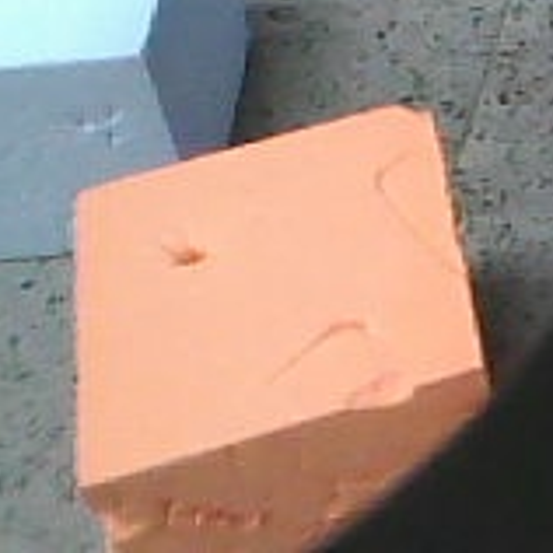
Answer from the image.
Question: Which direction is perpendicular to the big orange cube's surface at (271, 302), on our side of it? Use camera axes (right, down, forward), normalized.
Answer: (-0.19, -0.59, -0.78)

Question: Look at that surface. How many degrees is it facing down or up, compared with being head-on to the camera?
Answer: 36 degrees up.

